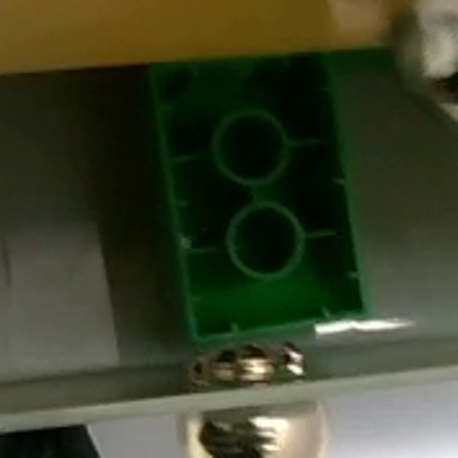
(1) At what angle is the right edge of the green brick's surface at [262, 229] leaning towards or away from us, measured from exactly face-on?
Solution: away by 9 deg
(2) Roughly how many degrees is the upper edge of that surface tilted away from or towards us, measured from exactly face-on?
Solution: away by 4 deg
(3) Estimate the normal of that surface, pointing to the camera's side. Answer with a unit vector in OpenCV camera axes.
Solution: x=0.13, y=-0.07, z=-0.99
